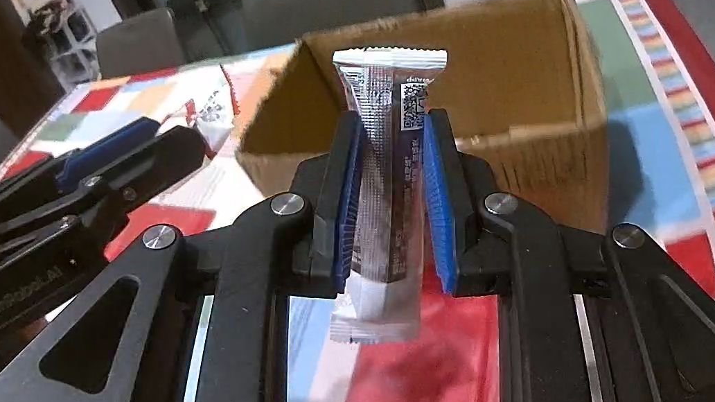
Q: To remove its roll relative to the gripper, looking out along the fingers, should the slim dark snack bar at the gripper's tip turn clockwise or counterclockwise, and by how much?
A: turn it counterclockwise by 3 degrees
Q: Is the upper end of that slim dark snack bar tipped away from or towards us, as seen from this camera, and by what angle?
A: towards us by 8 degrees
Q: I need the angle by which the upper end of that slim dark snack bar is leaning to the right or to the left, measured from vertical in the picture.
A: to the right by 2 degrees
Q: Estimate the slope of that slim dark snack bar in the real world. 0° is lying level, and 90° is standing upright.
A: 40 degrees
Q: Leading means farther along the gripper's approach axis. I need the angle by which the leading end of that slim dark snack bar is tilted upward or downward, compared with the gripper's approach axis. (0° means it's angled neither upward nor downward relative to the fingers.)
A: upward by 57 degrees
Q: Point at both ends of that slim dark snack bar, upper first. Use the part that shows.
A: (395,45) and (383,344)
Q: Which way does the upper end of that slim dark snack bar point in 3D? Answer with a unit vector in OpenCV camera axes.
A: x=0.05, y=-0.99, z=-0.13
